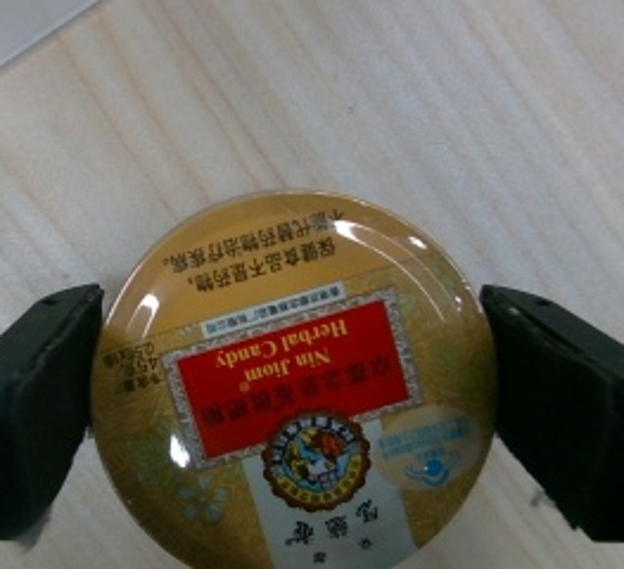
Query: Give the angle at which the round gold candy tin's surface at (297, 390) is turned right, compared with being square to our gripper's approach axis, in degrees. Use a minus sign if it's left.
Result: 2
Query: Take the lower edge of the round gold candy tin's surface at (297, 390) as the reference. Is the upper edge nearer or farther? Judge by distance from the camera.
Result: Nearer
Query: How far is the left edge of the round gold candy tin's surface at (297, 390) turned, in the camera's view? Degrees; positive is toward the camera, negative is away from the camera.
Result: 8
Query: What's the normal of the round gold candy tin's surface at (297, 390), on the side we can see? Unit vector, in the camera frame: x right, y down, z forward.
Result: [0.17, 0.08, -0.98]
